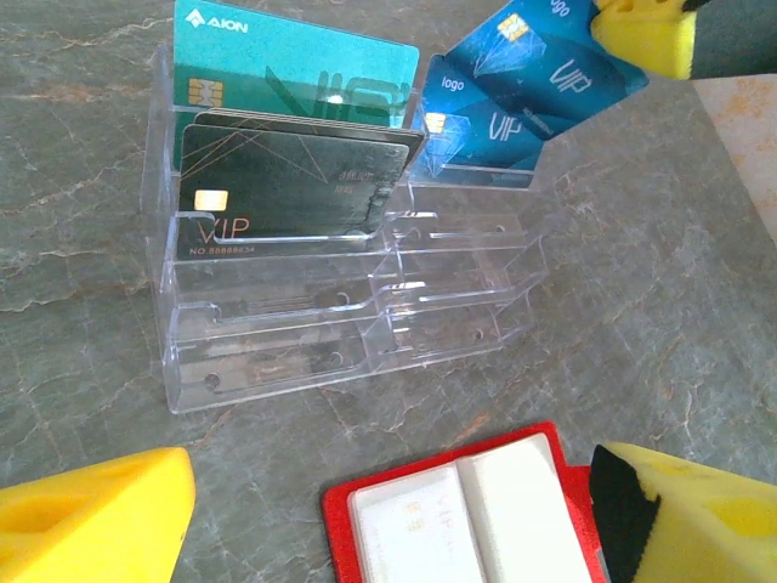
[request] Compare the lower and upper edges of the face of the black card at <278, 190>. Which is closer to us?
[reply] The upper edge.
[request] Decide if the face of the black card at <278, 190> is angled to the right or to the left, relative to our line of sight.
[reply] To the right.
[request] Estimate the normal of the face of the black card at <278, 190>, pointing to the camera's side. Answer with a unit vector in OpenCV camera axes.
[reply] (0.44, 0.66, -0.60)
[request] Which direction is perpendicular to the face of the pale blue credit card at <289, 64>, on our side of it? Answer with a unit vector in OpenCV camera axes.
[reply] (0.50, 0.54, -0.68)
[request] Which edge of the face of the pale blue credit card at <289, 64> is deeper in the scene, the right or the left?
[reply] The right edge.
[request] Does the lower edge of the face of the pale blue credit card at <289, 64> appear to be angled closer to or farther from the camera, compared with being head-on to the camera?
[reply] Farther from the camera.
